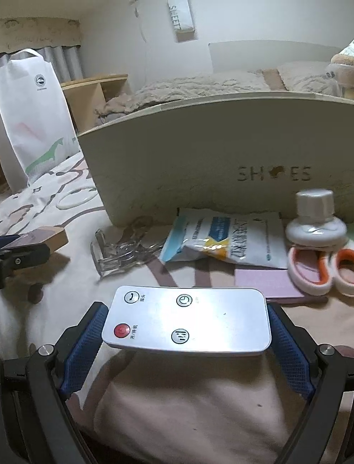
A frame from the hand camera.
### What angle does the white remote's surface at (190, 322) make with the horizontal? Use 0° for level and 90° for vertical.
8 degrees.

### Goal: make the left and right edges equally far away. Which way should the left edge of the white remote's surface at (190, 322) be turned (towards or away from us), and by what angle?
Turn it towards us by 6 degrees.

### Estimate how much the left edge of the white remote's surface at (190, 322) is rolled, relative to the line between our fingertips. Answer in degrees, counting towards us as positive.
-6

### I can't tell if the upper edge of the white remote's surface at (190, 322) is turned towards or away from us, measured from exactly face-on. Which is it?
Away from us.

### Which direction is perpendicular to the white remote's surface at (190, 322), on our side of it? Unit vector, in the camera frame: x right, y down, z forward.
[-0.13, -0.79, -0.59]

